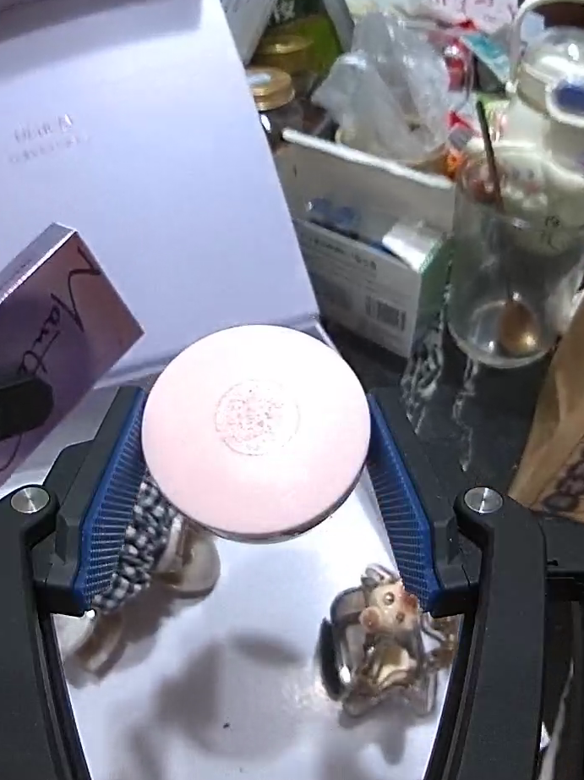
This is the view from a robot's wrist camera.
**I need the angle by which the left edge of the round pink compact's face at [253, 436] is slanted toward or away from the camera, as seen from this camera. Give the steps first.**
Normal (right, down, forward): [-0.03, -0.40, -0.92]
Result: 6 deg away from the camera

